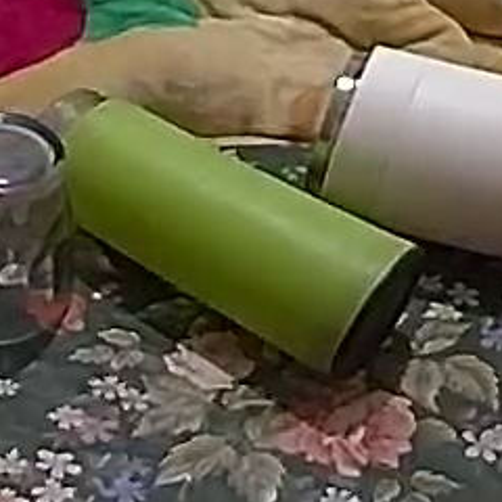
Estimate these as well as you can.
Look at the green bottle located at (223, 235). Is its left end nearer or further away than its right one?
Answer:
Further away.
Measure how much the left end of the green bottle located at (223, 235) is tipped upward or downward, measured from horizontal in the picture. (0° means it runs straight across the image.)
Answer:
Up by 31 degrees.
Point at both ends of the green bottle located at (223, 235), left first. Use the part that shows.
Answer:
(61, 134) and (387, 327)
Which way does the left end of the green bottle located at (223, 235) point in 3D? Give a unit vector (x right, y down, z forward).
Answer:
(-0.79, -0.51, 0.33)
